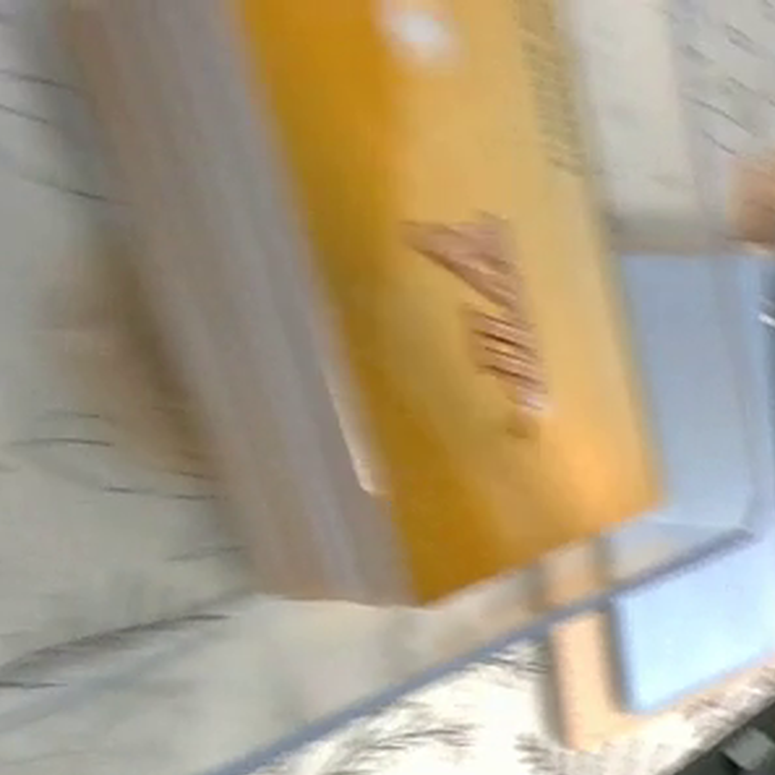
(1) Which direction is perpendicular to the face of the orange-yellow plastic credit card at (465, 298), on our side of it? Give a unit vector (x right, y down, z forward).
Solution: x=0.54, y=-0.05, z=-0.84
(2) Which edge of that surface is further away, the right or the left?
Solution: Right.
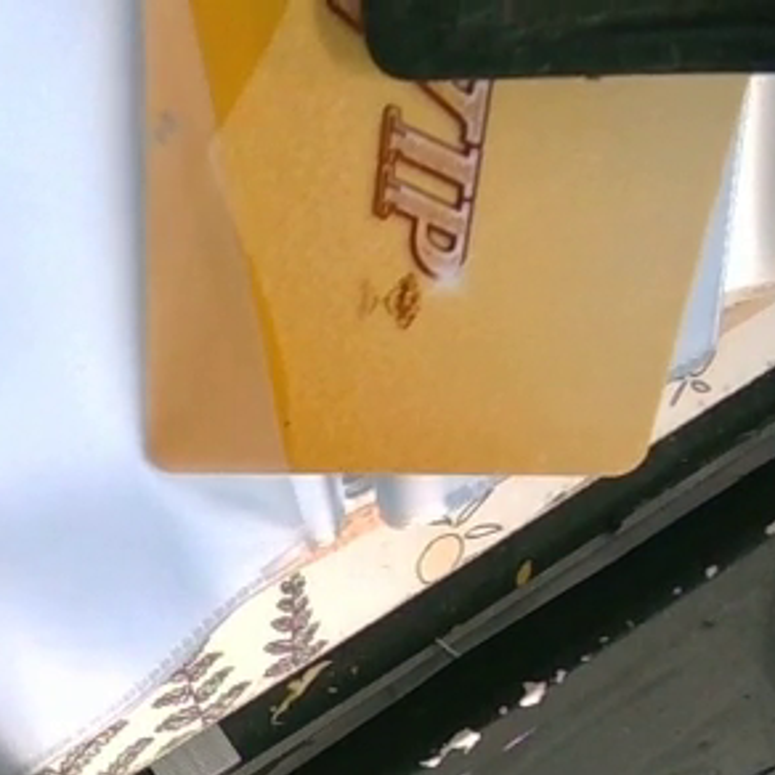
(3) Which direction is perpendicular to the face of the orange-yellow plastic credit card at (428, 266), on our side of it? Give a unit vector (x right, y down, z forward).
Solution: x=0.19, y=0.32, z=-0.93
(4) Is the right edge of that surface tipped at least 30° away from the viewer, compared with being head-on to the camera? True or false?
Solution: False.
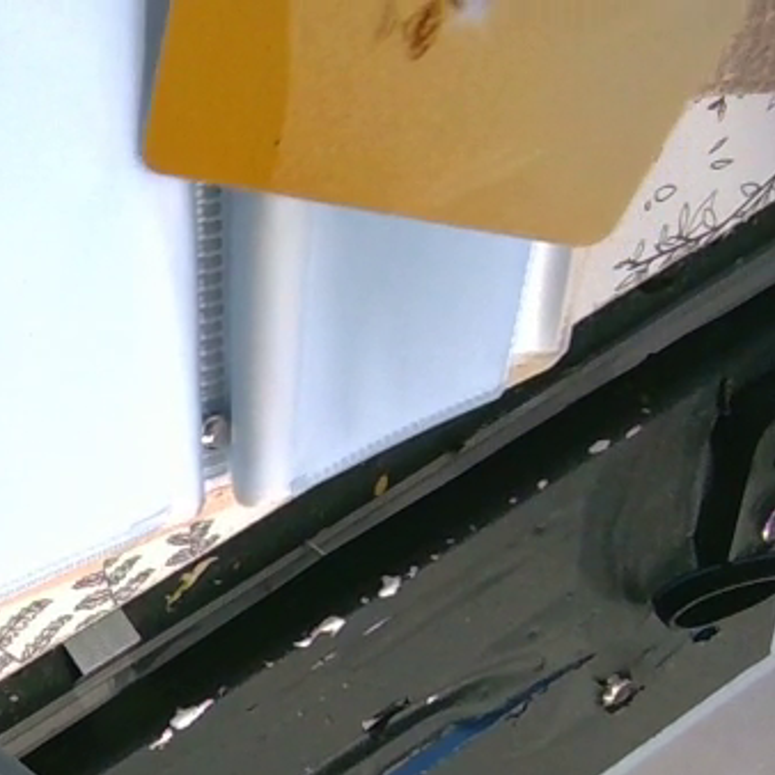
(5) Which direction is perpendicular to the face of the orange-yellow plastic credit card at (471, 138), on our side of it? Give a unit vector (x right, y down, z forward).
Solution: x=0.29, y=0.53, z=-0.80
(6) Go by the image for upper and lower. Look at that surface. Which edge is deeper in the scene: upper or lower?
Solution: Lower.
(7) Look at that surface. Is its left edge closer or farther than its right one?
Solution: Closer.
